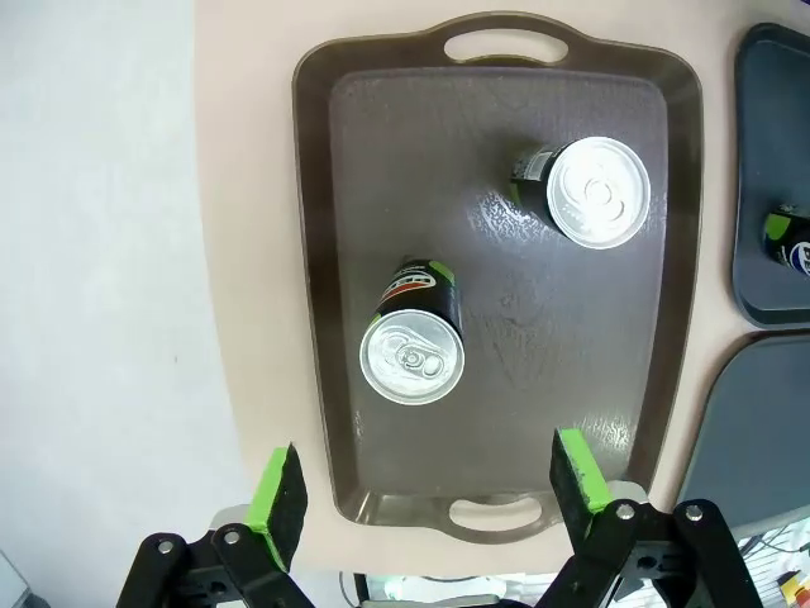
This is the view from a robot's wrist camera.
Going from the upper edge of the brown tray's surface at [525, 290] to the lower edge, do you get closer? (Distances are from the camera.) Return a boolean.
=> False
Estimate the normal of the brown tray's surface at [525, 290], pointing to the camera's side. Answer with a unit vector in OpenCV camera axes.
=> (-0.08, 0.31, -0.95)
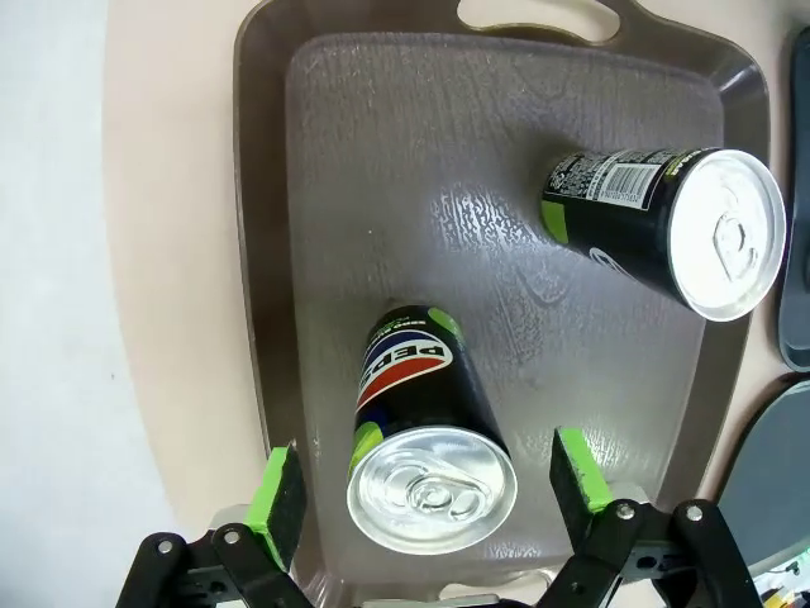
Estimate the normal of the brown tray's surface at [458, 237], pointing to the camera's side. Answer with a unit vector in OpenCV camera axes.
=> (0.04, 0.30, -0.95)
